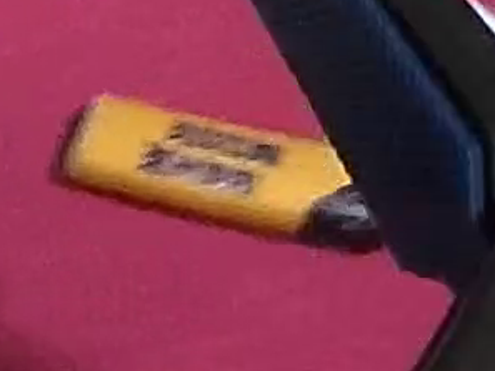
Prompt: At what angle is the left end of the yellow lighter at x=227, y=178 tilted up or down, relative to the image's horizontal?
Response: 15° up

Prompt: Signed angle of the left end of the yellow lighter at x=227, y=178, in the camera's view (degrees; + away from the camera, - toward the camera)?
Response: -3

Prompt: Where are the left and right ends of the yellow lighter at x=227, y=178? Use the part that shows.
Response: x=66, y=129 and x=388, y=218

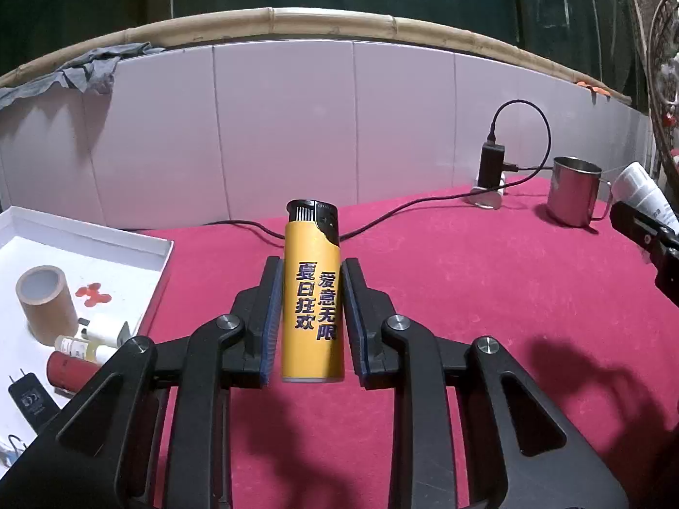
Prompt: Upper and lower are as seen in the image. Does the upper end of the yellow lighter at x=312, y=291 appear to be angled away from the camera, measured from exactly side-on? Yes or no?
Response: Yes

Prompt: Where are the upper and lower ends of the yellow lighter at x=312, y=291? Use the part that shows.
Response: x=311, y=198 and x=313, y=382

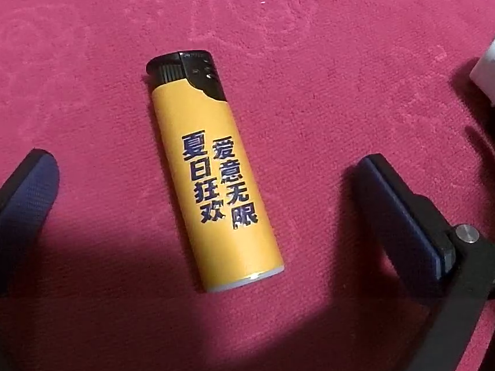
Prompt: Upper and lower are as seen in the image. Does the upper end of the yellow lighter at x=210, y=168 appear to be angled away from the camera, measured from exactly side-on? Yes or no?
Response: Yes

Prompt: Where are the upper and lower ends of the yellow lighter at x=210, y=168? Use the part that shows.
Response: x=176, y=51 and x=245, y=284

